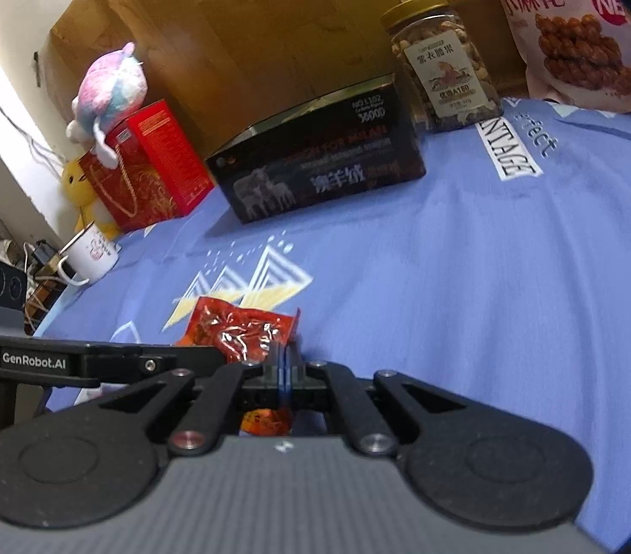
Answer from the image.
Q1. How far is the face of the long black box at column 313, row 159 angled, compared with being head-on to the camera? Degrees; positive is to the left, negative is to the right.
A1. 16

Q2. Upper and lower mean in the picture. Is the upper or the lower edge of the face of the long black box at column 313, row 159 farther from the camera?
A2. The lower edge.

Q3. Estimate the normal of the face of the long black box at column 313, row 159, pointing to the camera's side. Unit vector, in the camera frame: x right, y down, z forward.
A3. [-0.26, 0.65, -0.71]

